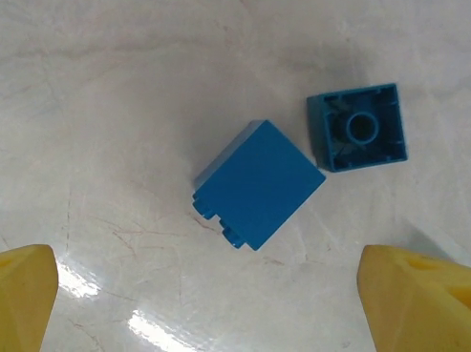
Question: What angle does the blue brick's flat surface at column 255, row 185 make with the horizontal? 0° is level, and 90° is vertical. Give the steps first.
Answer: Normal (right, down, forward): (0.09, 0.11, -0.99)
Up: (0.12, 0.13, -0.98)
Result: 2°

